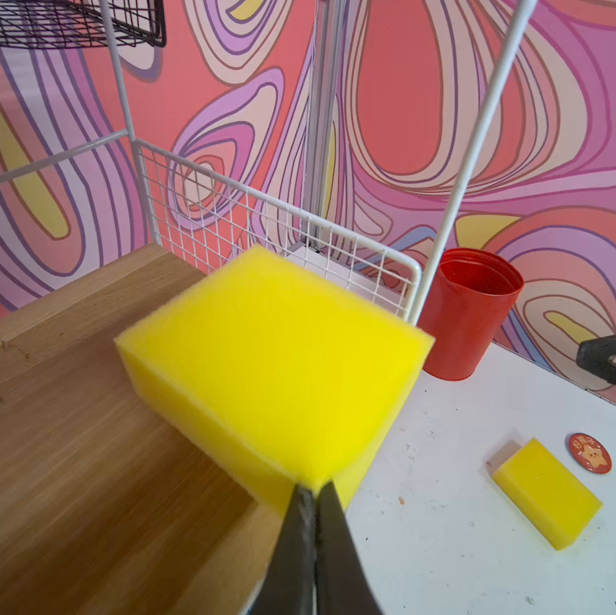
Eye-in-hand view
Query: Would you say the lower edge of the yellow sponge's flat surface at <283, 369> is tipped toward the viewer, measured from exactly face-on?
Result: Yes
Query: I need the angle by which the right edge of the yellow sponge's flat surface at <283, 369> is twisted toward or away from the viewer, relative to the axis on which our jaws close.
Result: Away from the viewer by 2 deg
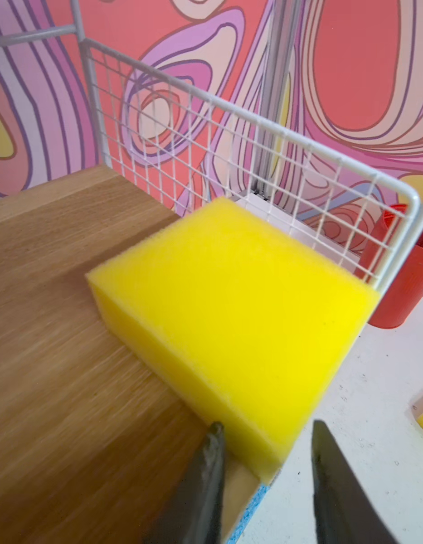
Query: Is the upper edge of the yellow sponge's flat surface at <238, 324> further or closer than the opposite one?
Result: Further
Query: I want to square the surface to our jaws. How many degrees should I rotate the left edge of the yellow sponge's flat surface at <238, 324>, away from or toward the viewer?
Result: Turn it away from the viewer by 8 deg
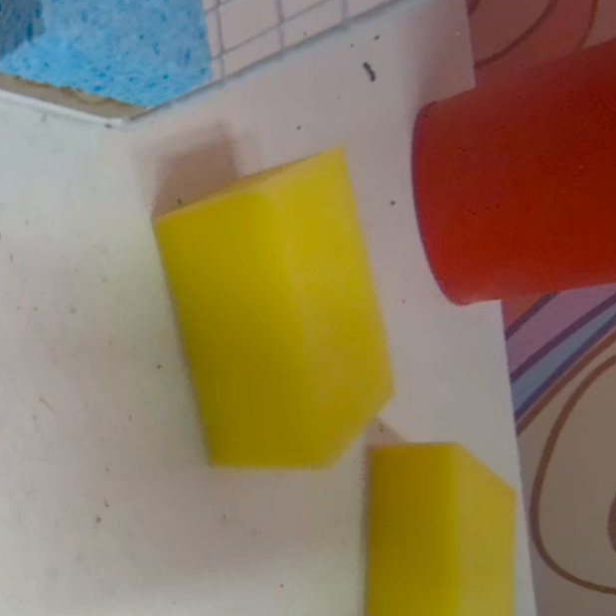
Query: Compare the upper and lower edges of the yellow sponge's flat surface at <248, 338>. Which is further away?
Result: The lower edge
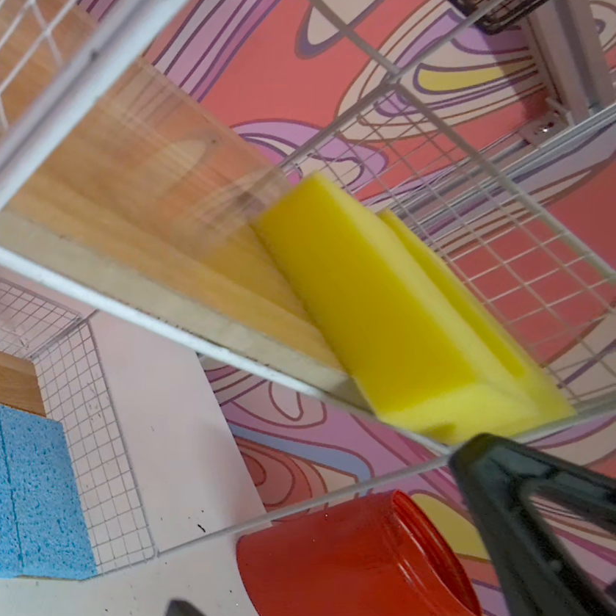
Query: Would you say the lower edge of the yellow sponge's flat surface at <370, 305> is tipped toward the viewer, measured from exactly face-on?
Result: Yes
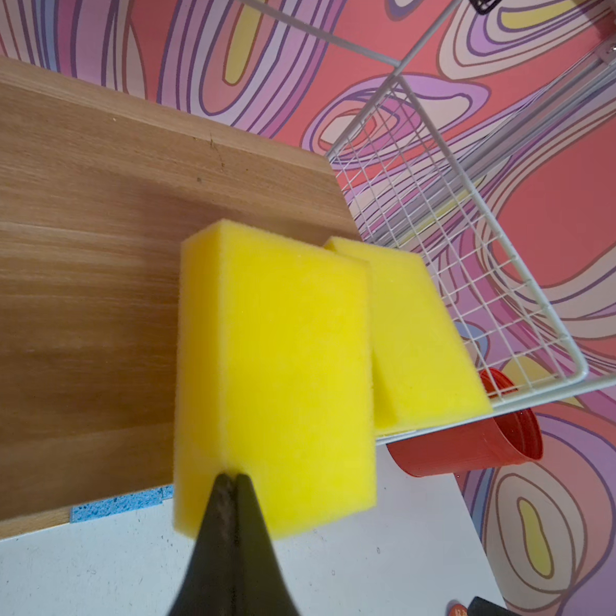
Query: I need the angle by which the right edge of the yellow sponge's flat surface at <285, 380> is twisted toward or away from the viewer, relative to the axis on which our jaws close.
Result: Away from the viewer by 32 deg
